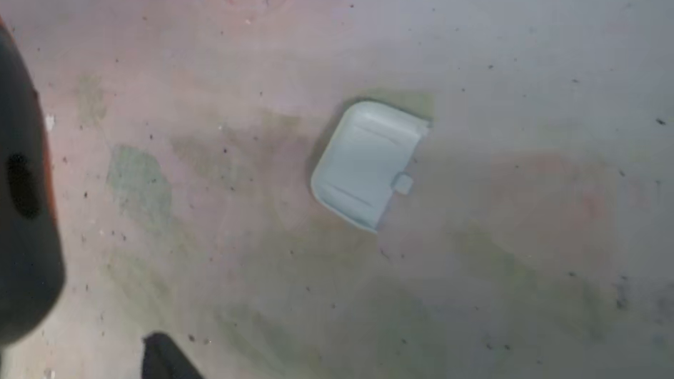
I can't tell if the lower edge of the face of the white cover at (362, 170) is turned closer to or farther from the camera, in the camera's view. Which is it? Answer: closer to the camera
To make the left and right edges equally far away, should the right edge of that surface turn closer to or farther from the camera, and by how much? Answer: turn it closer to the camera by 13 degrees
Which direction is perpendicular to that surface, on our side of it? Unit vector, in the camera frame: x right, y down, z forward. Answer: (0.18, -0.26, -0.95)
